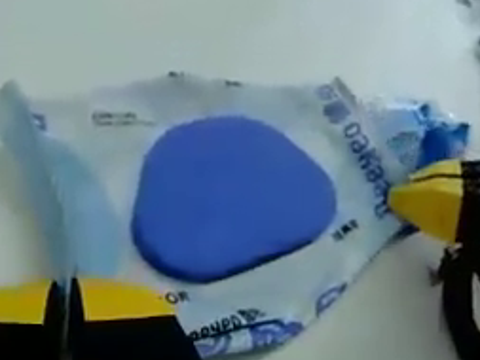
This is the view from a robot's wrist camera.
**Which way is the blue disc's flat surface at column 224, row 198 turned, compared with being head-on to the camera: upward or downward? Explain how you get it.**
Normal (right, down, forward): (0.51, -0.47, -0.72)
Result: Up.

